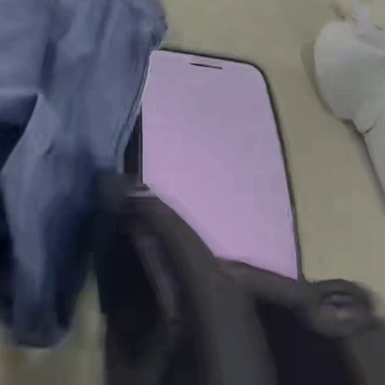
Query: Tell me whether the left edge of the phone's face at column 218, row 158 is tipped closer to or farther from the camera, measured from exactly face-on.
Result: Closer to the camera.
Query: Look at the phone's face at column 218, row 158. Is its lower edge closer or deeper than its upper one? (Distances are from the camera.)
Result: Closer.
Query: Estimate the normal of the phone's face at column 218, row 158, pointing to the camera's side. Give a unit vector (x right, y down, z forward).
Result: (0.44, -0.23, -0.87)
